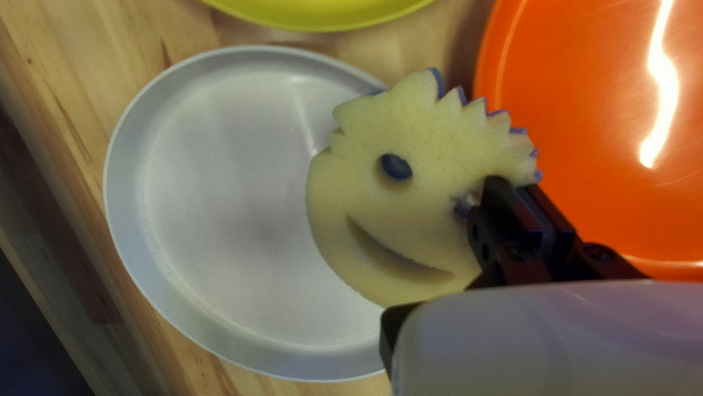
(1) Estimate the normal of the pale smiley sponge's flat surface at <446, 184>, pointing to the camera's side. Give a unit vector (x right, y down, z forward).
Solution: (-0.25, 0.39, -0.89)
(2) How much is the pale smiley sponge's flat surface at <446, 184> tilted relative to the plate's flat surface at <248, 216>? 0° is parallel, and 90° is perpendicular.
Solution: 6°
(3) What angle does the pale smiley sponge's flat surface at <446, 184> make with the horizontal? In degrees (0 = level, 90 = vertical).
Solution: 4°
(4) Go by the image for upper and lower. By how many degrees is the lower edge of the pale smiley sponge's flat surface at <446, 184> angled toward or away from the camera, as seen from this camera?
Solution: 21° away
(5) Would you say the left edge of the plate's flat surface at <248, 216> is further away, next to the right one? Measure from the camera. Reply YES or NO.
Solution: YES
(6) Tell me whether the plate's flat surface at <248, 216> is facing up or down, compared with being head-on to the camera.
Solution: Down
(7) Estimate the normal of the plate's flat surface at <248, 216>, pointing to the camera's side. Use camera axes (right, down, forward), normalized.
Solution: (-0.15, 0.39, -0.91)
